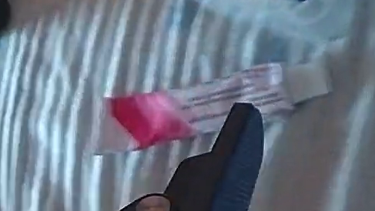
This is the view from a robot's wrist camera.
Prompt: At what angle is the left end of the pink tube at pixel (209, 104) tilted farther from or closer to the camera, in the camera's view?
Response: farther by 22°

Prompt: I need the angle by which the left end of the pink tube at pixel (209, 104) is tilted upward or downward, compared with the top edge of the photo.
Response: down by 16°

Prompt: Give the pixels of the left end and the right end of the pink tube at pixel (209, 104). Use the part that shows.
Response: (92, 135) and (327, 69)

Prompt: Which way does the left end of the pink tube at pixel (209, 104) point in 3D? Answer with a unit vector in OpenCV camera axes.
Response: [-0.88, 0.26, 0.39]

